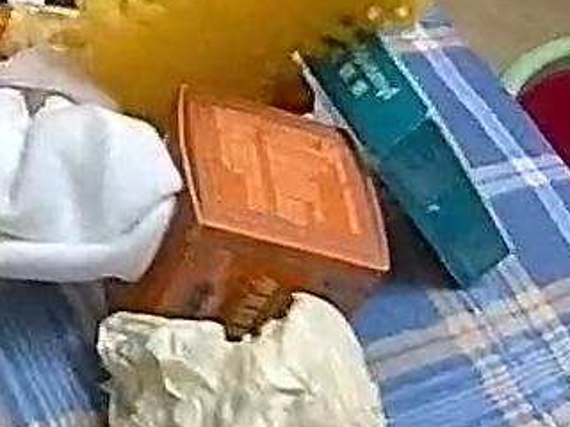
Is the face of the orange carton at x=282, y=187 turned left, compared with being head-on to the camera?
nope

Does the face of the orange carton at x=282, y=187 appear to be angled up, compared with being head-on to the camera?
yep

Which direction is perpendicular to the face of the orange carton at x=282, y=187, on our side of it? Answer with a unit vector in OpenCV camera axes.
[0.45, -0.67, -0.59]

